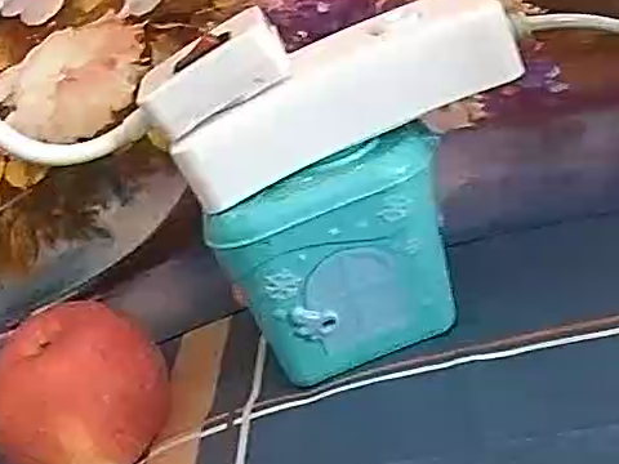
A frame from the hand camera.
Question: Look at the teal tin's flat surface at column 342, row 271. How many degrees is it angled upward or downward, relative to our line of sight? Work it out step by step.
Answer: Normal (right, down, forward): [0.14, 0.45, -0.88]
Result: downward by 30°

